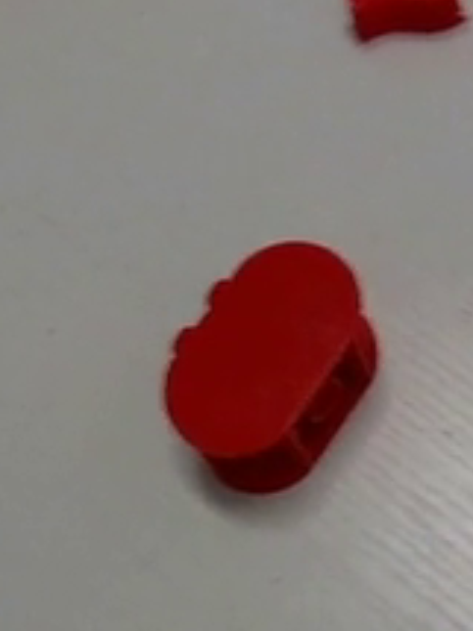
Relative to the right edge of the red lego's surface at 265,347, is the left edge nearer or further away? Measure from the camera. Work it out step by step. Normal (right, down, forward): [-0.23, -0.44, -0.87]
Result: Further away.
